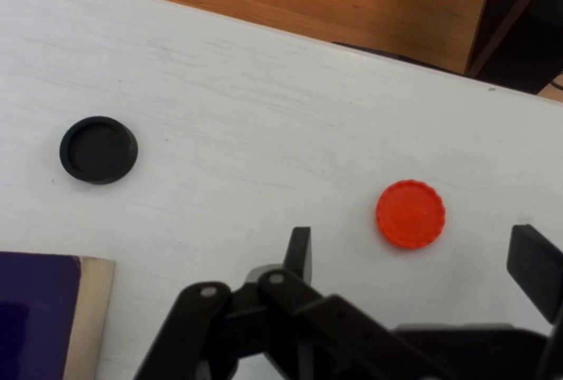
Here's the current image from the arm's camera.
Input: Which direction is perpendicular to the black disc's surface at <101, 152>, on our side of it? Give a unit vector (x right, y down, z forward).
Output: [-0.08, -0.20, -0.98]
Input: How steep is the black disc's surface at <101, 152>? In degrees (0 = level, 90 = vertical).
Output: 2 degrees
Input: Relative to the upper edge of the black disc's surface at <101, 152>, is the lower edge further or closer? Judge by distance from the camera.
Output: closer
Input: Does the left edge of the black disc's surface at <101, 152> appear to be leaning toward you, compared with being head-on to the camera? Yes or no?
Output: no
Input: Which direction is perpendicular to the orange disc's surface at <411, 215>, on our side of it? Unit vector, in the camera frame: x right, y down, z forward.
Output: [-0.14, -0.24, -0.96]
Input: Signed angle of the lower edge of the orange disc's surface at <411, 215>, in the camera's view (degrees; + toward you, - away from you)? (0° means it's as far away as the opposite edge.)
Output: 10
